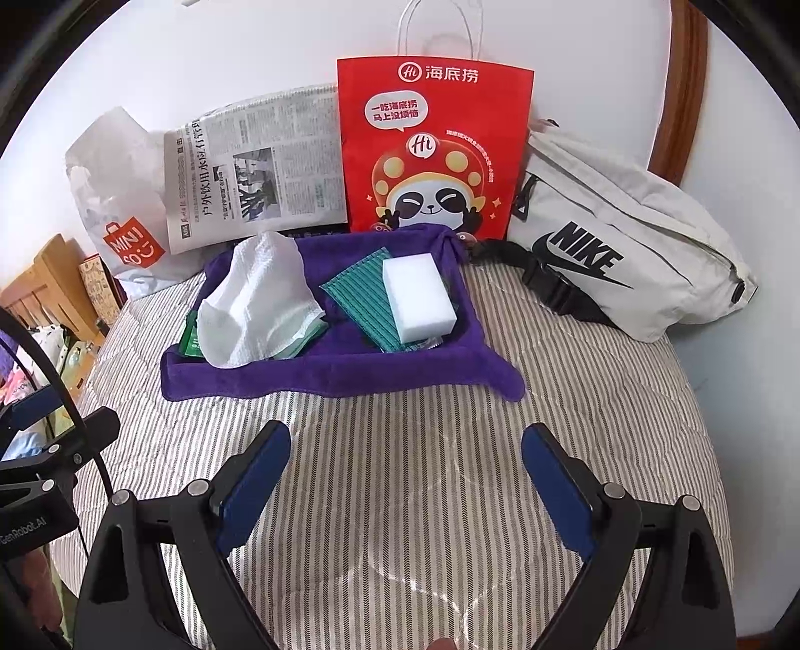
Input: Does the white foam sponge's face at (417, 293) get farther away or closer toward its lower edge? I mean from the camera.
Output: closer
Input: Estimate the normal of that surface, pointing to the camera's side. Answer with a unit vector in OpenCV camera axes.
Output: [-0.01, -0.45, -0.89]
